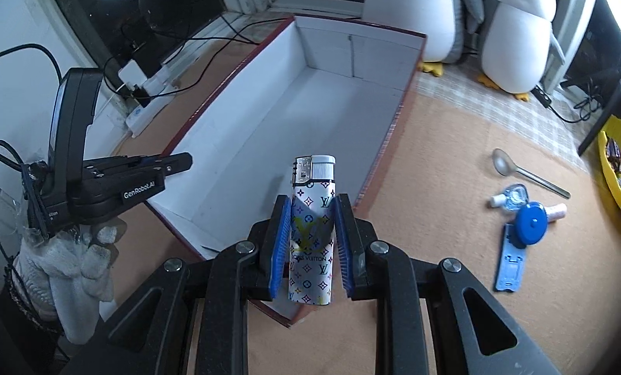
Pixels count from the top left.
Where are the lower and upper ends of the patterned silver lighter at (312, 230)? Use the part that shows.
(308, 305) and (316, 154)
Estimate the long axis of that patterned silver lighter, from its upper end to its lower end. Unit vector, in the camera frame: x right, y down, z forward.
[-0.06, 0.99, -0.14]
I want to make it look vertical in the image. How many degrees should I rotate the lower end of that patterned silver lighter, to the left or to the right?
Turn it right by 3 deg
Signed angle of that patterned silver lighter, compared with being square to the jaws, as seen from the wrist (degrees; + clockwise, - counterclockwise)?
4
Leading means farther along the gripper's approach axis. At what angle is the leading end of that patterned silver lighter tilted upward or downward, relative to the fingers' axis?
Up by 56 deg
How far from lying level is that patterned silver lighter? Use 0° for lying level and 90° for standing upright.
14 deg
